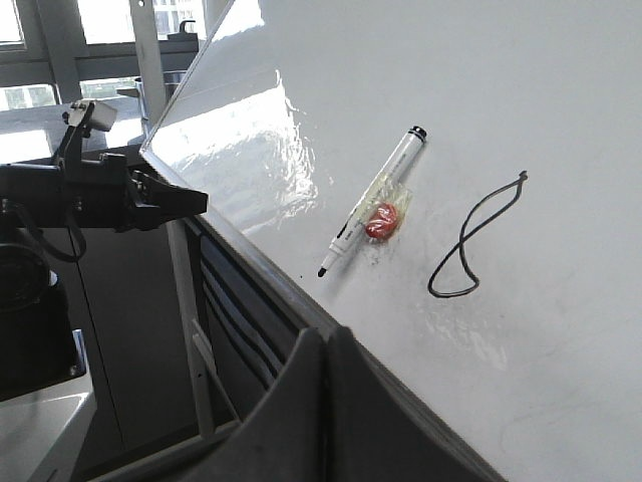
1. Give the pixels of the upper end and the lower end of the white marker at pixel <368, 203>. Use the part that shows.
<421, 128> and <318, 275>
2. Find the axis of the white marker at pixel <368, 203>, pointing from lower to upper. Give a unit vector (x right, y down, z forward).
(0.57, -0.82, -0.08)
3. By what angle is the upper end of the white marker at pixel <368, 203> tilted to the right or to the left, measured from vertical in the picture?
To the right by 35 degrees
